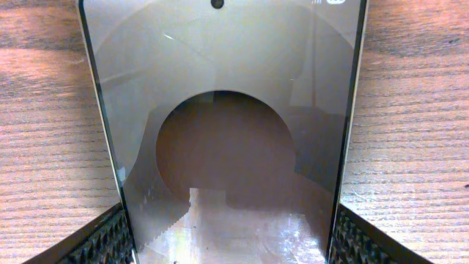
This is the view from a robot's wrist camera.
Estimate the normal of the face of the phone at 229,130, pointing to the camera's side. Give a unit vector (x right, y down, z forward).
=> x=-0.02, y=0.34, z=-0.94
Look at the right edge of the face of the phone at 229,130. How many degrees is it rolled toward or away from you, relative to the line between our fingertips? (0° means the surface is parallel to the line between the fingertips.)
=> toward me by 1°
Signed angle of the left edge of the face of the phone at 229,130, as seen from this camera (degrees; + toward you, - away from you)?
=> -3
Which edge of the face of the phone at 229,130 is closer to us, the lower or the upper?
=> the upper edge
